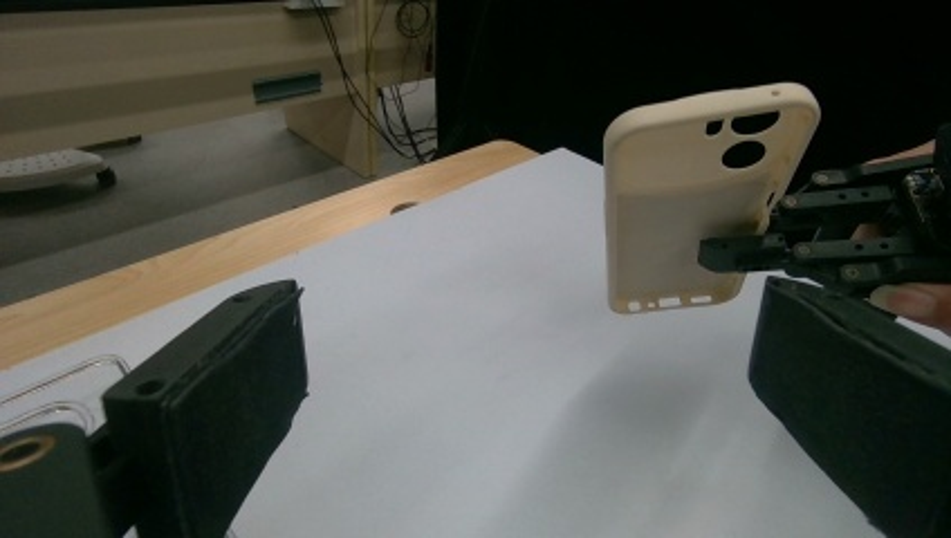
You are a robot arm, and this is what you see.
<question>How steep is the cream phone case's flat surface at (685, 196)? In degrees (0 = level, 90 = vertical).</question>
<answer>71 deg</answer>
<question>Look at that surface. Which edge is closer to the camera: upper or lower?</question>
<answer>the upper edge</answer>
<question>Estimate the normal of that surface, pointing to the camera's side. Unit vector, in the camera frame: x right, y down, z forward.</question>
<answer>[0.01, 0.84, -0.54]</answer>
